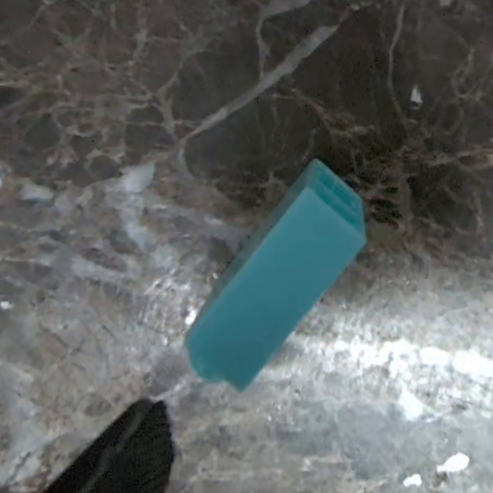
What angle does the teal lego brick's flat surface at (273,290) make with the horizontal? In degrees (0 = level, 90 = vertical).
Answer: 1 deg.
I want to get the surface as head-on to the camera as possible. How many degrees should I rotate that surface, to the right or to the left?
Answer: Turn it right by 8 deg.
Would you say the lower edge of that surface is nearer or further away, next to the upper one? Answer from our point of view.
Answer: Further away.
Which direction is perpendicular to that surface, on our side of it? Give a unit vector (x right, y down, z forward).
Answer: x=-0.18, y=0.33, z=-0.93
